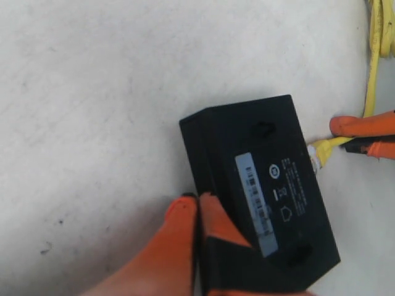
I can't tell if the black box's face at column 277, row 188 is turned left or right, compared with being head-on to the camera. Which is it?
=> right
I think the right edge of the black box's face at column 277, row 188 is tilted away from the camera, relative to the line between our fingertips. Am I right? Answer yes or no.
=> yes
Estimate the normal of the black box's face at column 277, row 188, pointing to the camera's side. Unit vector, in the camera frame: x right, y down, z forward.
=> (0.56, -0.16, -0.81)
